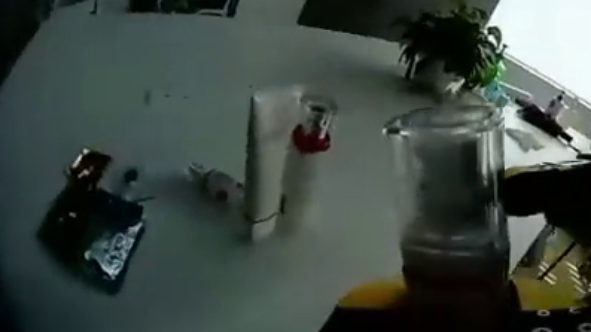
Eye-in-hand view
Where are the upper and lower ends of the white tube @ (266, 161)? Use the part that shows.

(281, 82) and (260, 241)

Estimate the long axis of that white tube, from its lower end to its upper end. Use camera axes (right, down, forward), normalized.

x=0.17, y=-0.81, z=-0.57

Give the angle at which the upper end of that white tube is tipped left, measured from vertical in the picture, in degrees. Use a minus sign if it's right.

-7

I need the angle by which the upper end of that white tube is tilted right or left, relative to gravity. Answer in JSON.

{"direction": "left", "degrees": 1}

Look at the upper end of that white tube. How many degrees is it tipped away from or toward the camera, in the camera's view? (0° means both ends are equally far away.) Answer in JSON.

{"direction": "toward", "degrees": 37}

